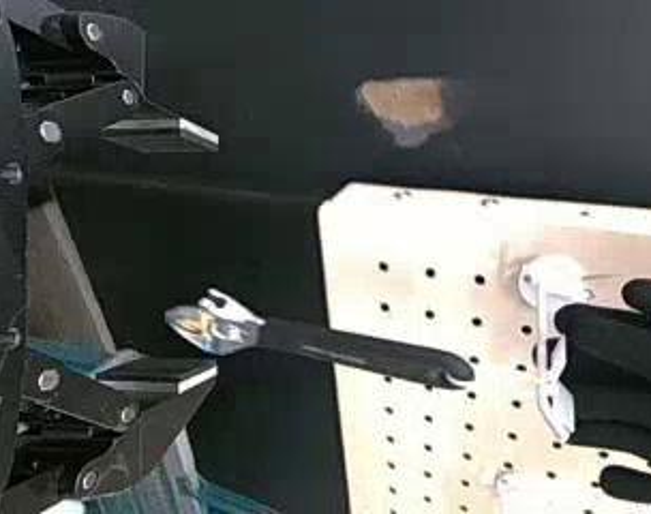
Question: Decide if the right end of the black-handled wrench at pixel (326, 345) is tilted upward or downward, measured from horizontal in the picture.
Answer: down

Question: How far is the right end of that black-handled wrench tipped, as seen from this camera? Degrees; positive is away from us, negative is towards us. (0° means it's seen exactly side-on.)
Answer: -26

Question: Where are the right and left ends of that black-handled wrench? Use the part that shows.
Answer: (474, 375) and (165, 312)

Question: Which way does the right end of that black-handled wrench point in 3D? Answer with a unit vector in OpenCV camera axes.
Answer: x=0.89, y=0.14, z=-0.43

